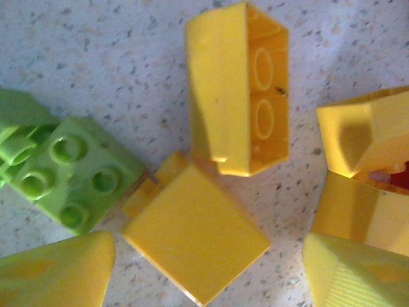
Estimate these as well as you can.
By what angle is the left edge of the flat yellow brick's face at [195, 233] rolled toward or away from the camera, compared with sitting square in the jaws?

Toward by 5°

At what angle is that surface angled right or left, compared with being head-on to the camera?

Right by 2°

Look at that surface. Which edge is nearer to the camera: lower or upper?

Upper

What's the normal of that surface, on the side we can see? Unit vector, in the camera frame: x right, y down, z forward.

x=0.06, y=0.14, z=-0.99

